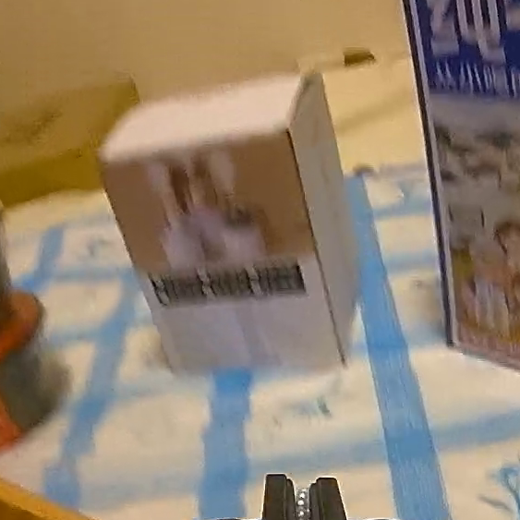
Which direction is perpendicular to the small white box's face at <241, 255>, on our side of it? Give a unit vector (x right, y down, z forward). [-0.23, 0.49, -0.84]
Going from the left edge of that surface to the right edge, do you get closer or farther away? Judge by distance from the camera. Closer.
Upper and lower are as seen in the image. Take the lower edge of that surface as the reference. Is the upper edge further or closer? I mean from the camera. Closer.
